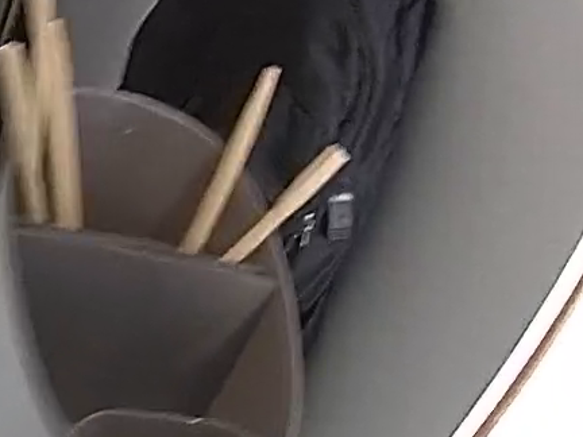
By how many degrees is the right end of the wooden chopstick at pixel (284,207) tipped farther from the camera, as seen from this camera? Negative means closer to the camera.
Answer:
3
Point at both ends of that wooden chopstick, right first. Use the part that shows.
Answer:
(343,147) and (224,265)
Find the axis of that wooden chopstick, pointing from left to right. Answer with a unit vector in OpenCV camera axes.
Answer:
[0.74, -0.67, 0.05]
